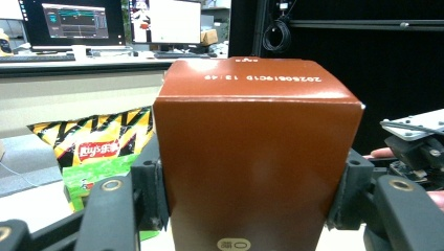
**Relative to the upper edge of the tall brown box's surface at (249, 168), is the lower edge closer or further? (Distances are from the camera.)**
Further.

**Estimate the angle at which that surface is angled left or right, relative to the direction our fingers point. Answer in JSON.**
{"direction": "right", "degrees": 1}

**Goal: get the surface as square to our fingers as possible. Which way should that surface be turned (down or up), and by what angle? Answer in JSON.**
{"turn": "up", "degrees": 11}

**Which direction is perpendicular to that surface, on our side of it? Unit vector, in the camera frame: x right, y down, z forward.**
(0.01, 0.47, -0.88)

